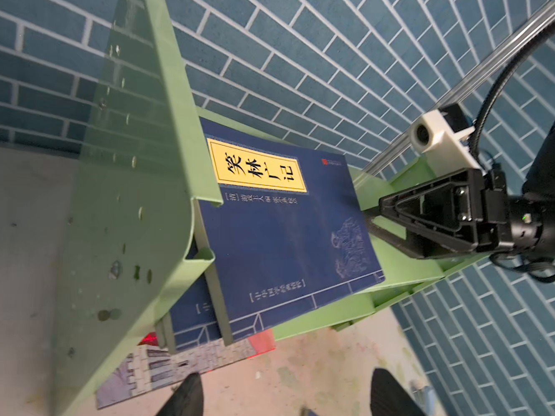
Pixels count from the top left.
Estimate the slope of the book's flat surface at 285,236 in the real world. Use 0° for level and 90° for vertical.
9 degrees

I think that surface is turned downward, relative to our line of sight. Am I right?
no

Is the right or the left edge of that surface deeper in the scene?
right

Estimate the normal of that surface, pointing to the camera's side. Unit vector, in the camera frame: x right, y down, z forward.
(0.61, -0.45, -0.66)

